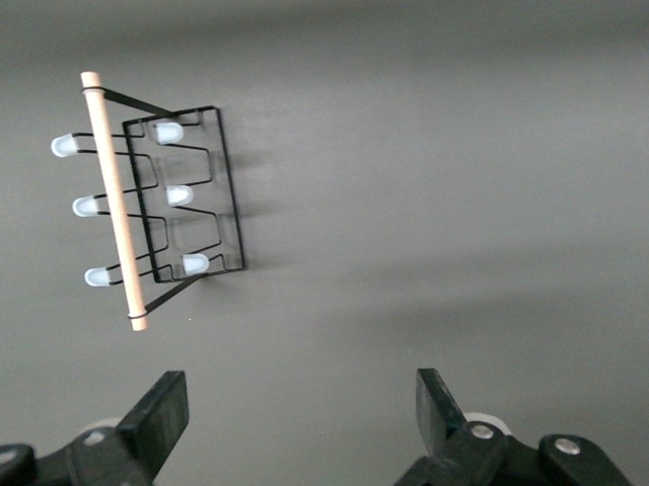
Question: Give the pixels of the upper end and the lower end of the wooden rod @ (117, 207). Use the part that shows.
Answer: (89, 72) and (142, 329)

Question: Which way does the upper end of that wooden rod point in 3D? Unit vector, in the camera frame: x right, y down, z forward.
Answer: (-0.10, -0.98, -0.19)

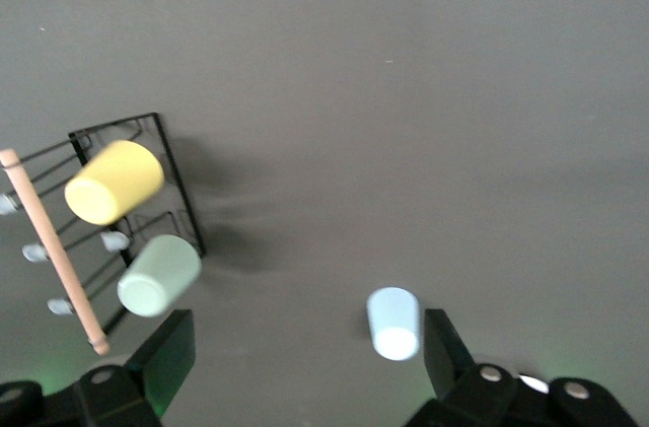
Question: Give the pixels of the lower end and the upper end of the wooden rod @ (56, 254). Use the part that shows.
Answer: (105, 354) and (5, 149)

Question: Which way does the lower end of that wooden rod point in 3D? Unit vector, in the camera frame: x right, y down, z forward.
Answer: (0.21, 0.90, 0.39)

